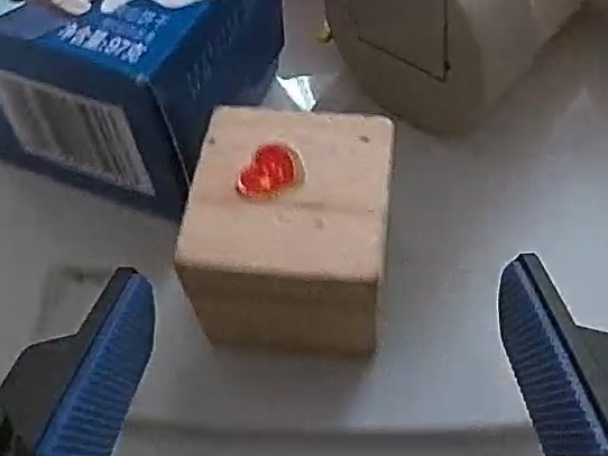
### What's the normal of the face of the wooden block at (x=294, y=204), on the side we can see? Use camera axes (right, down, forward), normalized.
x=-0.05, y=-0.47, z=-0.88

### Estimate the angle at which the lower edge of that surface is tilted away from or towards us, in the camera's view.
Towards by 30 degrees

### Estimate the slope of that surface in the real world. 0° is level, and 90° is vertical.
1 degree

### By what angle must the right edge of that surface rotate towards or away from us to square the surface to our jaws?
Turn it away from us by 2 degrees

